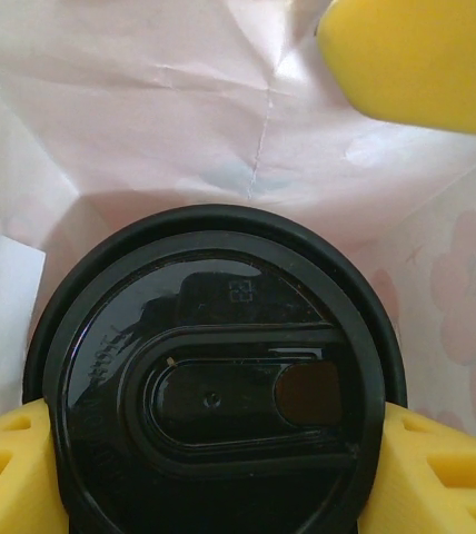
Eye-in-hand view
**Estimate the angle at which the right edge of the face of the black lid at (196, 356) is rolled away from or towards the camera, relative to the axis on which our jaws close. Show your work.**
Normal (right, down, forward): [0.04, -0.20, -0.98]
Line between the fingertips: [1.00, -0.02, 0.04]
Result: 0 deg.

